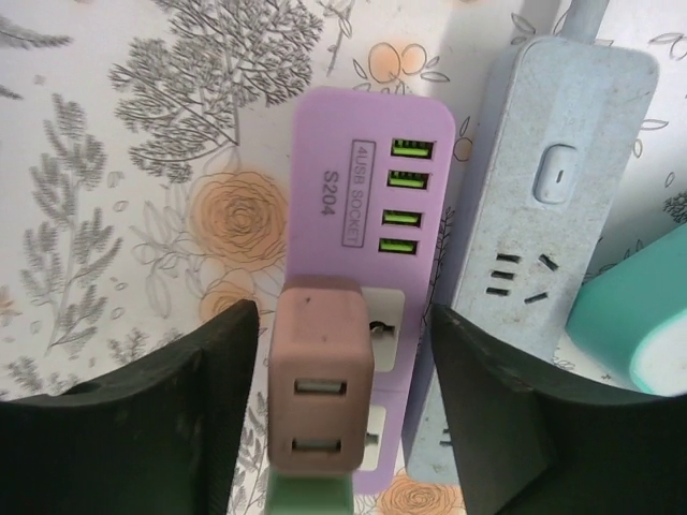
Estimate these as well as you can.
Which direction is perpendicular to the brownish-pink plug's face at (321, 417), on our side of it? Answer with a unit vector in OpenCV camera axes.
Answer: [0.04, 0.35, -0.94]
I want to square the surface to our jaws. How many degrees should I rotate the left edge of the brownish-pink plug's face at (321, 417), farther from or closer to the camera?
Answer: turn it 3 deg farther from the camera
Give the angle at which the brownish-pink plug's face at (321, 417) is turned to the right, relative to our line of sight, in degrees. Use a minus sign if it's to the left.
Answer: 0
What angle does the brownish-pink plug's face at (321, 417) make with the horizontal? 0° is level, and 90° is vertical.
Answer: 1 deg
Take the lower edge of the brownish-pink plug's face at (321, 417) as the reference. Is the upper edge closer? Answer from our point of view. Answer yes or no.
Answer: yes
